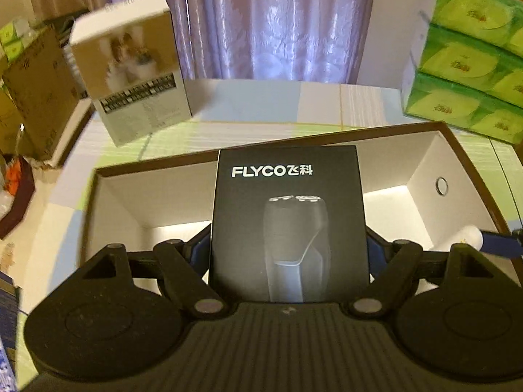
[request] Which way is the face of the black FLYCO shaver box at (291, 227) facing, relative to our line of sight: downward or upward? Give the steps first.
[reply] Normal (right, down, forward): (-0.14, -0.35, -0.93)
Result: Up
